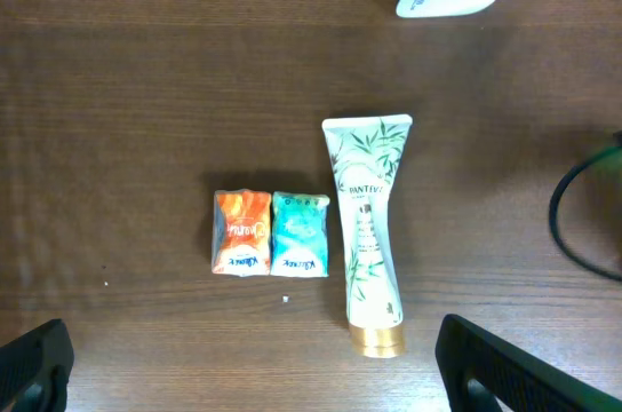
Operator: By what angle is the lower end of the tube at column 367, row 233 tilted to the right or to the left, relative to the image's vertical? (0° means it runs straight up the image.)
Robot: right by 4 degrees
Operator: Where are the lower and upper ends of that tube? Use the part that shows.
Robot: column 376, row 357 and column 358, row 115
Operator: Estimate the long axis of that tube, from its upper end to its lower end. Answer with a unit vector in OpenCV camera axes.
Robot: (0.07, 1.00, -0.01)
